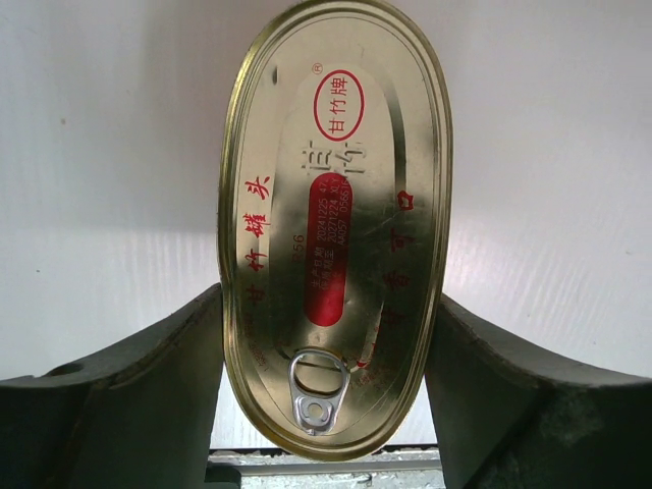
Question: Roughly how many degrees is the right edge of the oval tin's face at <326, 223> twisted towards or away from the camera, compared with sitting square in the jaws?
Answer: 11 degrees towards

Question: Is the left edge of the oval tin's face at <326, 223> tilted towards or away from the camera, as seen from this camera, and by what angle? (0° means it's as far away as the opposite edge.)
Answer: 11 degrees away

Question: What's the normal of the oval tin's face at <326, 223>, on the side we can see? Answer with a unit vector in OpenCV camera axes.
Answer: (-0.19, 0.17, -0.97)

